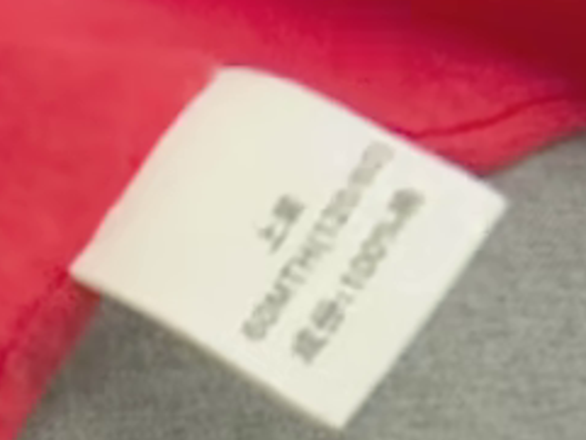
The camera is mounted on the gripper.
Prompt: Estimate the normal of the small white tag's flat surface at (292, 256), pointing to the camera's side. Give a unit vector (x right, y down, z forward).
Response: [-0.10, -0.47, -0.88]

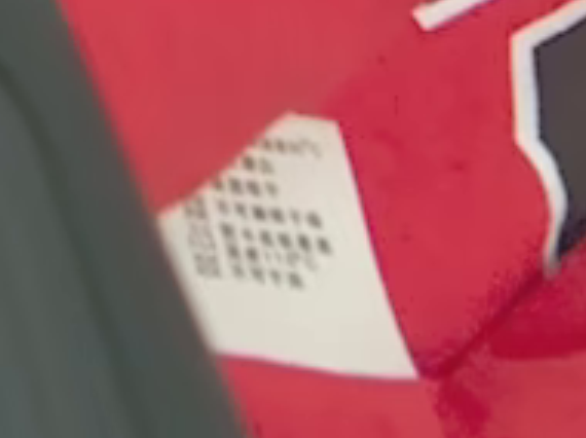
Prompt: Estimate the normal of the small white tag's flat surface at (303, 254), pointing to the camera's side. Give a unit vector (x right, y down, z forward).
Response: [0.65, -0.23, -0.72]

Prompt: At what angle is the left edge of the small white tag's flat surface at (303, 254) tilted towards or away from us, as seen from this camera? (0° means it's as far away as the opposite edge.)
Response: 42° towards.

